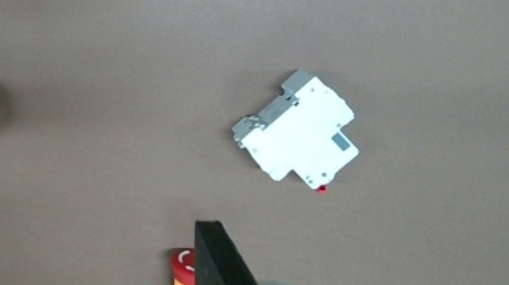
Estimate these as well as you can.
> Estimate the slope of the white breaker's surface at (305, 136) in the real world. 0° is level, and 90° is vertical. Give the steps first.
Normal (right, down, forward): [0.24, 0.29, -0.93]
Up: [0.23, 0.29, -0.93]
Result: 0°.
